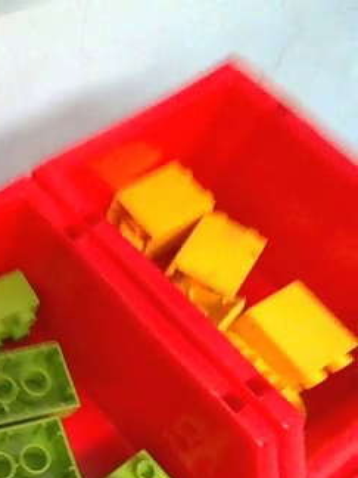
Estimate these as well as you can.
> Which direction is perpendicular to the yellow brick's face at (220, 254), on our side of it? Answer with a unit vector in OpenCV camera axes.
[0.39, -0.54, -0.74]
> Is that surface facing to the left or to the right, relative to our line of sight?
right
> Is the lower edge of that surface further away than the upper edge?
no
